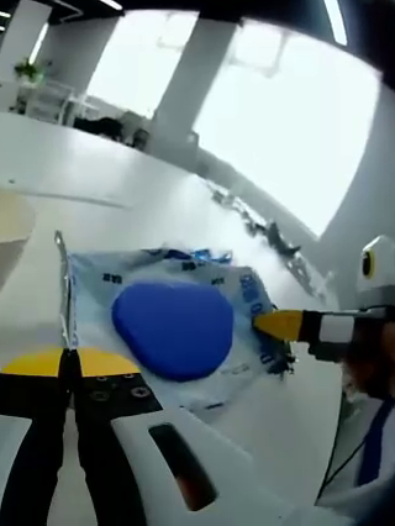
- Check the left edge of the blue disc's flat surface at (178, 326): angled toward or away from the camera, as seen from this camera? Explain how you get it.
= Normal (right, down, forward): [0.58, -0.58, -0.58]
Result: toward
